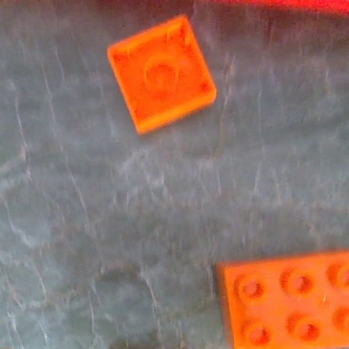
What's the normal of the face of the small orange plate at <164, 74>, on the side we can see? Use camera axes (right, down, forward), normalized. [-0.05, -0.11, -0.99]
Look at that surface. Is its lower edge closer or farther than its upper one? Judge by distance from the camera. closer
